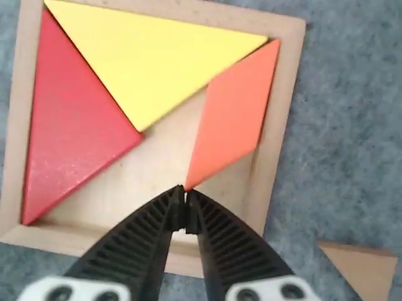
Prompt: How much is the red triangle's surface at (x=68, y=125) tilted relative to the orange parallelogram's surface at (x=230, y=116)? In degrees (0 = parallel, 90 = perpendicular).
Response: 2°

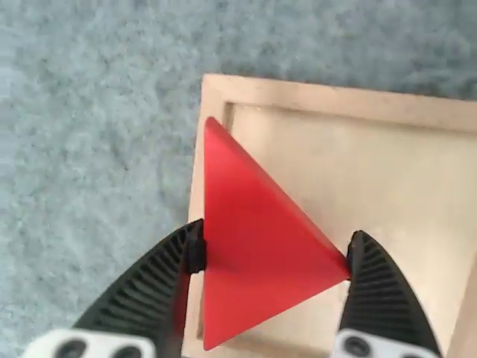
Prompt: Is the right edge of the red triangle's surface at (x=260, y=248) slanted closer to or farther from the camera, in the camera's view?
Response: closer to the camera

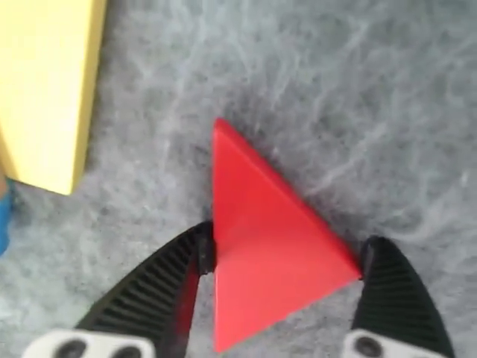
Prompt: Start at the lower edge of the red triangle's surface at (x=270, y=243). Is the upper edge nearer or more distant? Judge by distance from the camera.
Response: nearer

